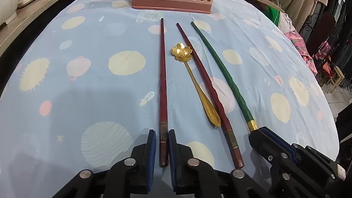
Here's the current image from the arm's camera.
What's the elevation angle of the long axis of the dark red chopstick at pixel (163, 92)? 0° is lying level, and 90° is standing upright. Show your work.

Ends: upper (162, 18); lower (163, 167)
Axis, lower to upper (right, down, forward): x=-0.05, y=-0.84, z=0.54
Up: x=0.17, y=-0.53, z=-0.83
Result: 0 deg

